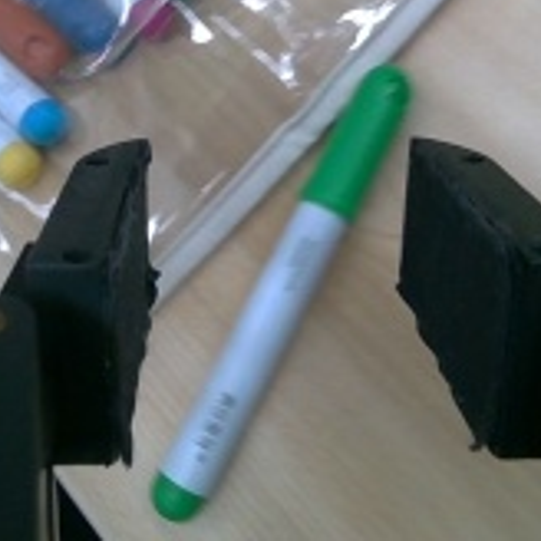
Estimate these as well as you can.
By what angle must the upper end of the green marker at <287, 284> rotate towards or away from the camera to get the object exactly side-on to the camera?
Turn it towards the camera by 3 deg
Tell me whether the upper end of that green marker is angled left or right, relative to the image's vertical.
Right
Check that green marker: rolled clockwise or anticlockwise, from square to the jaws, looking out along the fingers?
Clockwise
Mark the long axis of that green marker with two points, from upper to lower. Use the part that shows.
<397, 69> and <166, 518>
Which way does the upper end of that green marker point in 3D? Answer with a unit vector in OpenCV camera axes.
(0.47, -0.88, 0.06)
